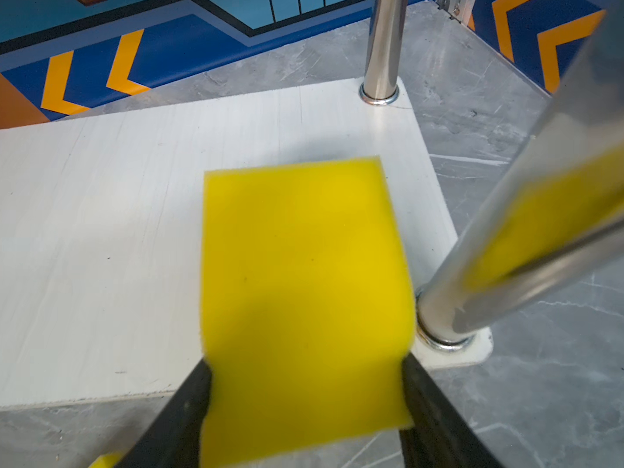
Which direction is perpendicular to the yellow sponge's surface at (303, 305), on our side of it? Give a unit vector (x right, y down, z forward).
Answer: x=0.03, y=-0.41, z=-0.91
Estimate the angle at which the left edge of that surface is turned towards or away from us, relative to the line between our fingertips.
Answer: 2° towards.
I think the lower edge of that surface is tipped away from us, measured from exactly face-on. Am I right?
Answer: Nope.
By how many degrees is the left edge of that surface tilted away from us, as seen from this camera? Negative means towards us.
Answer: 0
